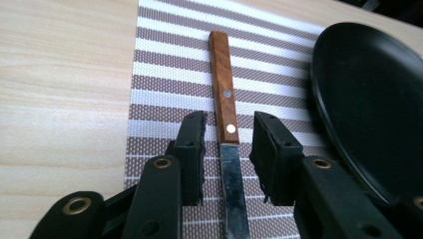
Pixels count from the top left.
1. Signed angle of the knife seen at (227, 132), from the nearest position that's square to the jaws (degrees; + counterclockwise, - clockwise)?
5
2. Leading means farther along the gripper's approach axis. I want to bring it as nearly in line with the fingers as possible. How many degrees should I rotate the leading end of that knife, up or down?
turn it down by 50 deg
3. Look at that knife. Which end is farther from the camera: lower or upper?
upper
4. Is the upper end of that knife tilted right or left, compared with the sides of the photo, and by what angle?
left by 6 deg
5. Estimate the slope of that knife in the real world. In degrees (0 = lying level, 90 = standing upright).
1 deg
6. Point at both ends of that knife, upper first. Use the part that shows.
(217, 31) and (239, 238)
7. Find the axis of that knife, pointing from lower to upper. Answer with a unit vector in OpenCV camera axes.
(-0.07, -0.92, 0.38)
